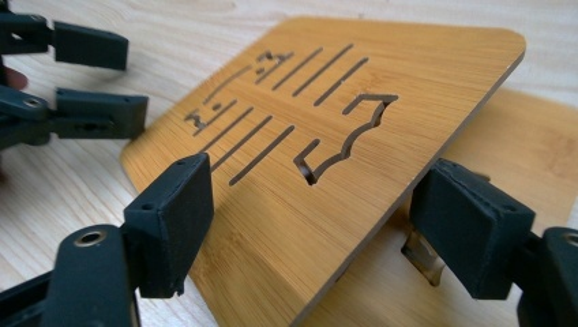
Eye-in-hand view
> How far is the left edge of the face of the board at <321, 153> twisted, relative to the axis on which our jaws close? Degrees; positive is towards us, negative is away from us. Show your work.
Normal (right, down, forward): x=-0.33, y=-0.58, z=-0.74
Line between the fingertips: x=1.00, y=0.01, z=0.01
Result: -20
